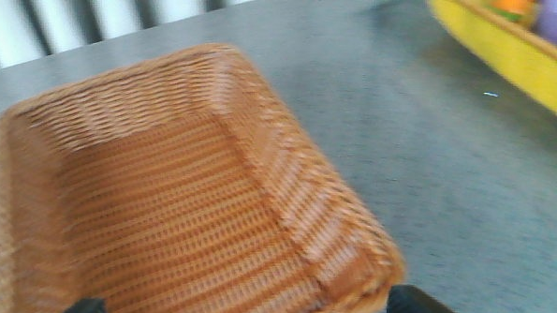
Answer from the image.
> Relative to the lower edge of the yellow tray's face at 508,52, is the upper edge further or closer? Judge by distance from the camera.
closer
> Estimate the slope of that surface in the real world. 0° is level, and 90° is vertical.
78 deg
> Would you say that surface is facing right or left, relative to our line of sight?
left
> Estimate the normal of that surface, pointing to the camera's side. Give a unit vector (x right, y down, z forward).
(-0.89, 0.44, -0.14)
